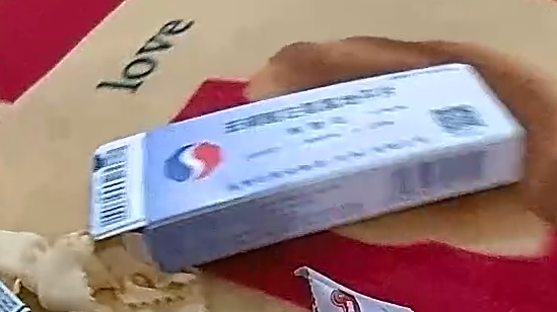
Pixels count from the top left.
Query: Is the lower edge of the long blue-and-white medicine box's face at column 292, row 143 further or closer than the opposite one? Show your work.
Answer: Normal (right, down, forward): x=-0.18, y=-0.76, z=-0.63
Result: Closer
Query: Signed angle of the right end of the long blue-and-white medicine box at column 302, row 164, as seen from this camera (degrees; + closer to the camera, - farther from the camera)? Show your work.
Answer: Ends: right column 520, row 112; left column 88, row 229
Axis, left to right (right, down, forward): x=0.96, y=-0.26, z=0.03
Result: -4
